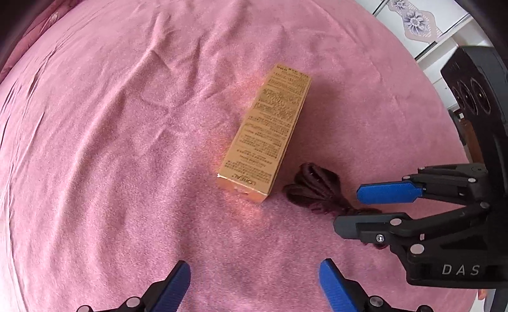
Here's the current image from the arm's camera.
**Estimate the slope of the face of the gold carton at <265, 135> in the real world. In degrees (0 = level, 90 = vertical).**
2 degrees

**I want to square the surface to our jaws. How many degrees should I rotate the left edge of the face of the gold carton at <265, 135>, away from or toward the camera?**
turn it 6 degrees away from the camera

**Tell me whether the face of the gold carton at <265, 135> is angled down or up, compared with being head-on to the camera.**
up

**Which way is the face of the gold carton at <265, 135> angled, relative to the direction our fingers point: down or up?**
up

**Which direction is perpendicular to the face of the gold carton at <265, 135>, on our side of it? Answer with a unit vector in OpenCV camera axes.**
(0.12, -0.38, -0.92)

